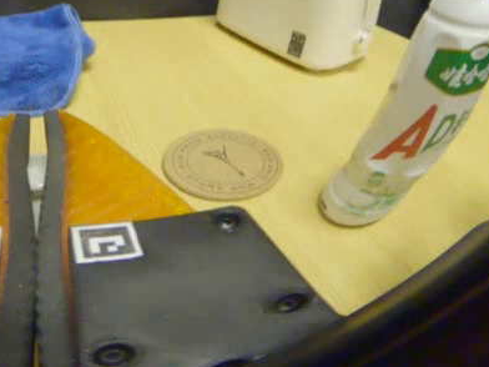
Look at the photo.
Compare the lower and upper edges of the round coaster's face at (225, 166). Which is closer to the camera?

Lower

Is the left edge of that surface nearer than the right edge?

Yes

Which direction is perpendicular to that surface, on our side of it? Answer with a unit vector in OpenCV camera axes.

x=0.26, y=-0.66, z=-0.70

